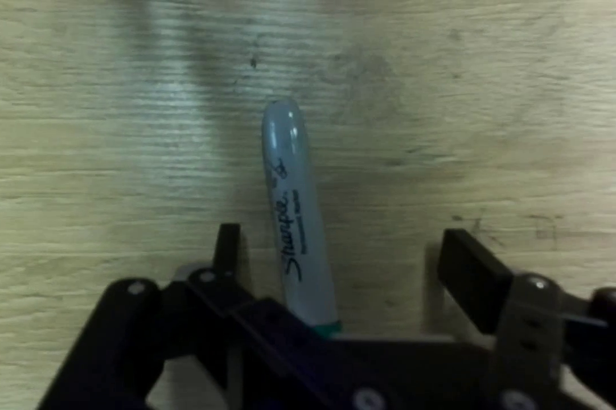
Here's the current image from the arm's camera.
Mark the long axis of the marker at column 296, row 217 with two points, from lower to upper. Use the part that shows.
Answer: column 316, row 337 and column 276, row 100
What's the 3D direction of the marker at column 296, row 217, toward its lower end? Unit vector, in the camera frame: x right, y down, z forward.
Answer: (0.17, 0.98, -0.12)
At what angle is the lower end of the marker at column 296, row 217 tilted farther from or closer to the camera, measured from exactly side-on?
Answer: Closer to the camera by 6°
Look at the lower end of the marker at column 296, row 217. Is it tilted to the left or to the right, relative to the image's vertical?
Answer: To the right
